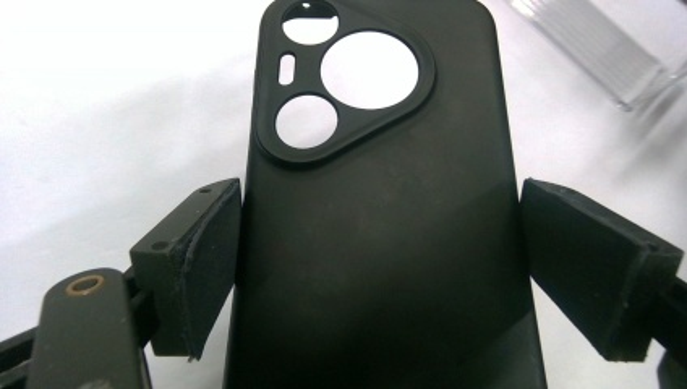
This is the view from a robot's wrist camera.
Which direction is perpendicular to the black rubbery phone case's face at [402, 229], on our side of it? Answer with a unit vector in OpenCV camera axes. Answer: (0.01, -0.32, -0.95)
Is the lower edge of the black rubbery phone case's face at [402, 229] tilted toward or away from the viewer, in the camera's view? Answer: Toward the viewer
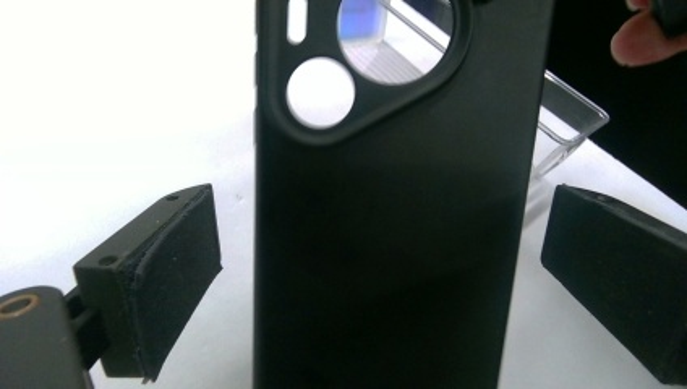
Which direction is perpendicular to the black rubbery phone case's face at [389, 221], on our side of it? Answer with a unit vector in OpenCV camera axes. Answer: (0.02, 0.20, -0.98)
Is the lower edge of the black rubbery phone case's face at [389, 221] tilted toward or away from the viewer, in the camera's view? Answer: Away from the viewer
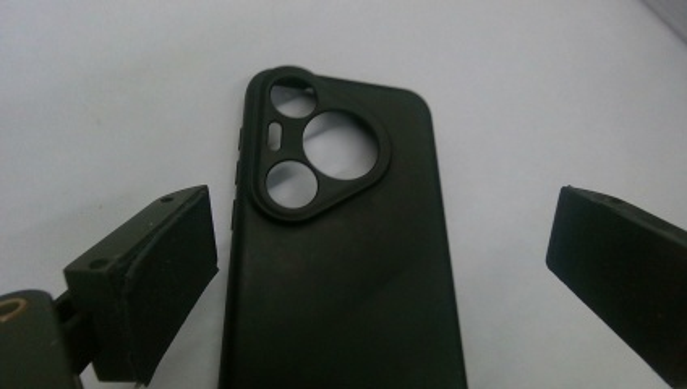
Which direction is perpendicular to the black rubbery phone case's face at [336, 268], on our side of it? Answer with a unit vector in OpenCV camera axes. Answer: (0.27, -0.34, -0.90)
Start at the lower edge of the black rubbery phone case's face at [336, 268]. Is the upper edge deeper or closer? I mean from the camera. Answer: Deeper
